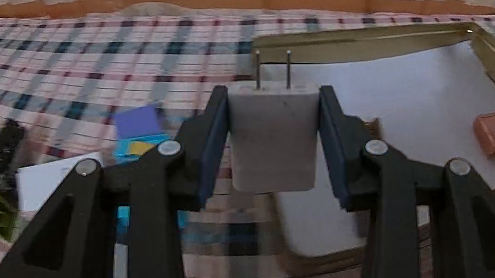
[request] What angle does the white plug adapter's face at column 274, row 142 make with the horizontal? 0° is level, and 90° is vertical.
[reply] 62 deg.
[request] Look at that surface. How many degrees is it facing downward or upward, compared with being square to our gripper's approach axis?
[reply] 12 deg upward.
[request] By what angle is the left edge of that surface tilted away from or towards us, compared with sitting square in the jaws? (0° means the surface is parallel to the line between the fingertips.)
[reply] 3 deg away from us.
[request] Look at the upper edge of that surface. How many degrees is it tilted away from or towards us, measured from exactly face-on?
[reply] 28 deg towards us.
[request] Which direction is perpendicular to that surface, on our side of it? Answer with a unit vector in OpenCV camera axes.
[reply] [-0.13, 0.45, -0.88]
